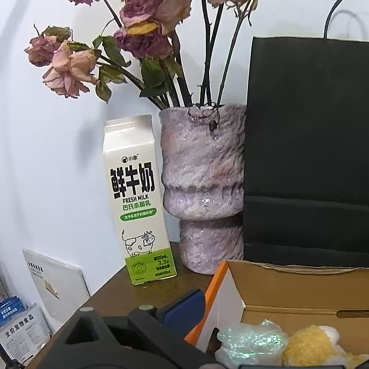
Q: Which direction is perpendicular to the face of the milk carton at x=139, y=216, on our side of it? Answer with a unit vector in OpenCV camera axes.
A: [0.14, 0.22, -0.97]
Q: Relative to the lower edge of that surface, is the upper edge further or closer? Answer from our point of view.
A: closer
